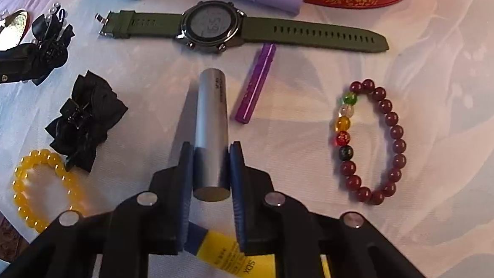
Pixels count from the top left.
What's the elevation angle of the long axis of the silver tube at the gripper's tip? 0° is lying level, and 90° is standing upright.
22 degrees
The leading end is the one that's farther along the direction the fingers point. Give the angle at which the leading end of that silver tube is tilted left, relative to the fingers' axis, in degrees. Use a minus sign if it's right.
-1
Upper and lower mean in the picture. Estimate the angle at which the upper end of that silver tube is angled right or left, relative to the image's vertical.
2 degrees right
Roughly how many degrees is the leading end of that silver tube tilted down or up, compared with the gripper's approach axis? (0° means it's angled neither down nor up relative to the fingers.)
27 degrees up
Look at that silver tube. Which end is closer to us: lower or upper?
lower
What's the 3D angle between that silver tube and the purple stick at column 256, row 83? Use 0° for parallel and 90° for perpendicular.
33 degrees
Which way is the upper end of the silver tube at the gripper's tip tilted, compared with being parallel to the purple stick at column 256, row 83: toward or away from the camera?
away
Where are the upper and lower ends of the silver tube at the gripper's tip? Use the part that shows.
column 213, row 68 and column 209, row 201
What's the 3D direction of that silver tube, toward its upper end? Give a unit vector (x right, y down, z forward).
x=-0.07, y=-0.80, z=0.59
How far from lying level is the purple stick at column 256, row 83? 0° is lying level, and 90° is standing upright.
0 degrees
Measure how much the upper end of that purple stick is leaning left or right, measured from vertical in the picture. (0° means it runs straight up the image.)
21 degrees right
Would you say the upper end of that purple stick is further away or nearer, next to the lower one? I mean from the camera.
further away
